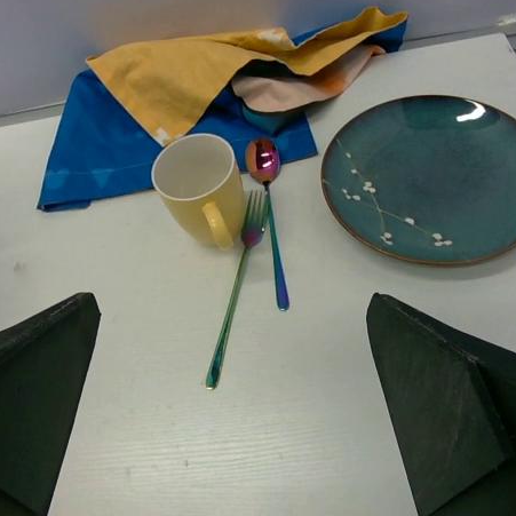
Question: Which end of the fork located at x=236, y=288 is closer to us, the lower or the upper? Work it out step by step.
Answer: Ends: upper x=263, y=190; lower x=209, y=389
Axis, lower to upper (right, down, forward): (0.23, -0.89, 0.39)
Result: the lower end

